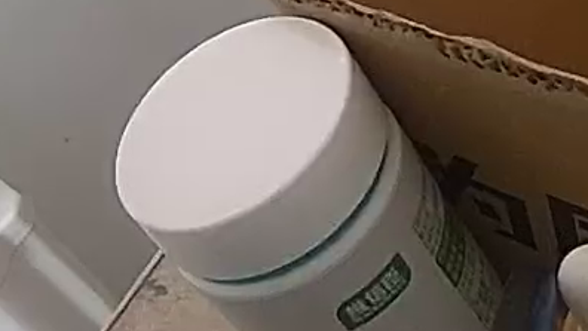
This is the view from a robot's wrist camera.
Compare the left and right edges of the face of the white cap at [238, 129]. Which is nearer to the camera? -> Right.
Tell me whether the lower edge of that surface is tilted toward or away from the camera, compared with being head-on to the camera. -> Toward.
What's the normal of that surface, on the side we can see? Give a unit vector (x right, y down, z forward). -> (-0.50, -0.57, -0.65)
